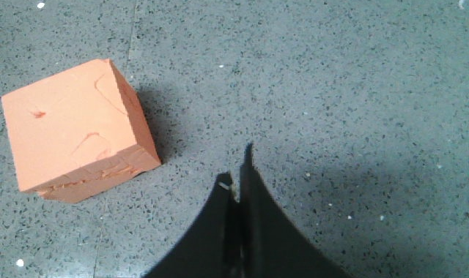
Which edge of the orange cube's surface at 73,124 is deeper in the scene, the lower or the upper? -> Upper.
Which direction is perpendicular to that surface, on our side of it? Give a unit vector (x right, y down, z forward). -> [-0.03, -0.27, -0.96]
